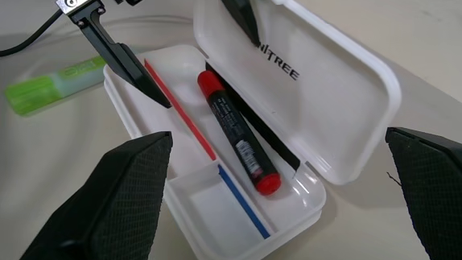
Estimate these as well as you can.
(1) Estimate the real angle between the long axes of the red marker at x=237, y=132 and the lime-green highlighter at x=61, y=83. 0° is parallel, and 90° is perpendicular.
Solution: 75°.
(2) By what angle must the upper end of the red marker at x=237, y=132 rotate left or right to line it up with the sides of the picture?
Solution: Turn it 31° right.
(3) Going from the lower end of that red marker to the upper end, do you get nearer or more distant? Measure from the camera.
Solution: More distant.
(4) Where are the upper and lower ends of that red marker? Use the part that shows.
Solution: x=201, y=72 and x=273, y=192
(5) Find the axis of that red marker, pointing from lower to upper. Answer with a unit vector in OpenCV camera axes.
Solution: (-0.41, -0.70, 0.59)
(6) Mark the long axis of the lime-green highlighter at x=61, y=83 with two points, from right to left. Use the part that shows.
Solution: x=106, y=65 and x=10, y=104
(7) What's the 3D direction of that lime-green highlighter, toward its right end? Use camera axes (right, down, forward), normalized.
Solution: (0.77, -0.48, 0.41)
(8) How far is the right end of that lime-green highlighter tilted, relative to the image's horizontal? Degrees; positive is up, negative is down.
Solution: 22
